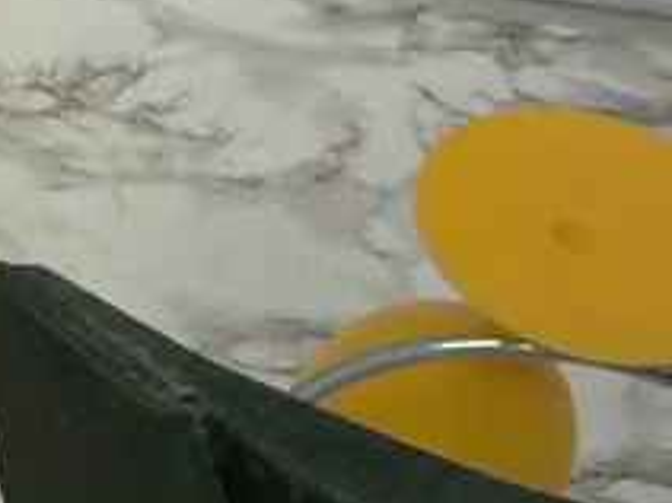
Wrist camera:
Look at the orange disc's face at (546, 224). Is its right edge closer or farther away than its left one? farther away
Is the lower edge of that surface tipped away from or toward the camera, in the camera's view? toward
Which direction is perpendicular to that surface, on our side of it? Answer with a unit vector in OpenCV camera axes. x=0.27, y=-0.55, z=-0.79
